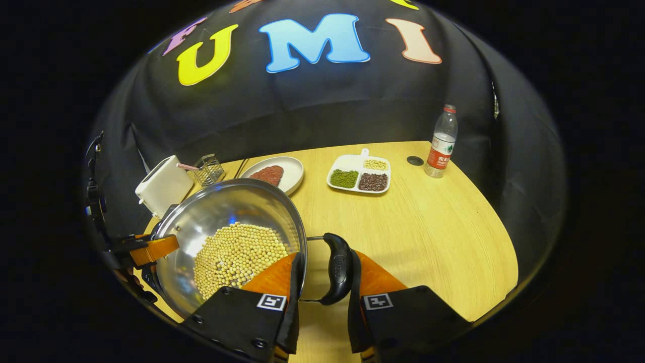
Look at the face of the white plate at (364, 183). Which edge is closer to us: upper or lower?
Lower
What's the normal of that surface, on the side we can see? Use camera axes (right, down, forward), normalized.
x=-0.18, y=-0.71, z=-0.68
